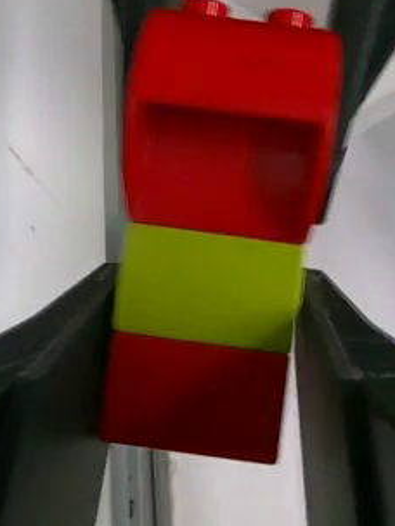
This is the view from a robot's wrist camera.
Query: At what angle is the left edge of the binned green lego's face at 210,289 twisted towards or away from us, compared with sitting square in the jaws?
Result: away by 2°
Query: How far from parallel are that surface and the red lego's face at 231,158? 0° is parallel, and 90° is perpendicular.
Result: 23°
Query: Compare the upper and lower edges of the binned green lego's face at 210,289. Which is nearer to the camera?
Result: upper
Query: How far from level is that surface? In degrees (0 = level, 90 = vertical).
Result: 53°
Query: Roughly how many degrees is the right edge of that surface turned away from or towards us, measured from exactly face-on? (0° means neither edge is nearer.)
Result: towards by 4°
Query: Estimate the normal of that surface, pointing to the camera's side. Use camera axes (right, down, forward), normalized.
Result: [-0.09, 0.11, -0.99]
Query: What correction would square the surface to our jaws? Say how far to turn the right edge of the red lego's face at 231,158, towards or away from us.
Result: turn it away from us by 5°
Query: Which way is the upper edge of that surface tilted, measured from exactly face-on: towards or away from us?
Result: towards
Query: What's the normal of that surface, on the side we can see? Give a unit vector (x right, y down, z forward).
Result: [-0.14, 0.48, -0.87]
